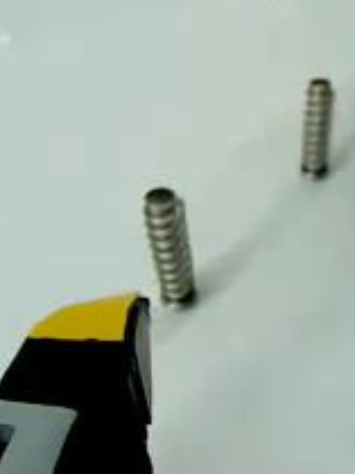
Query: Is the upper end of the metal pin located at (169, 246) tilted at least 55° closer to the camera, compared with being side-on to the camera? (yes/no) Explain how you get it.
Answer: Ends: upper (160, 187); lower (181, 304)
Axis, lower to upper (right, down, forward): [-0.10, -0.70, -0.71]
Result: no
